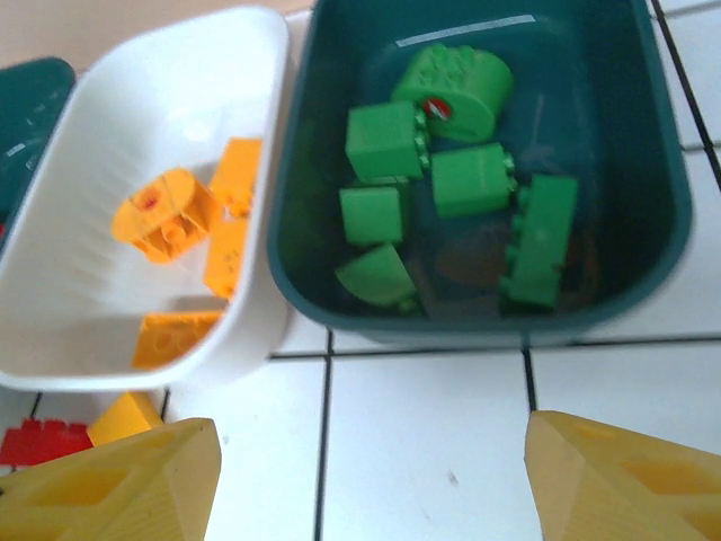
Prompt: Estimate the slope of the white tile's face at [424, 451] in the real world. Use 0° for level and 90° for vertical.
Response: 2°.

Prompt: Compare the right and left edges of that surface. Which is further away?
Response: The left edge.

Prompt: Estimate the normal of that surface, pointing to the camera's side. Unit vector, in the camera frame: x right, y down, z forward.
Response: [-0.29, -0.42, -0.86]

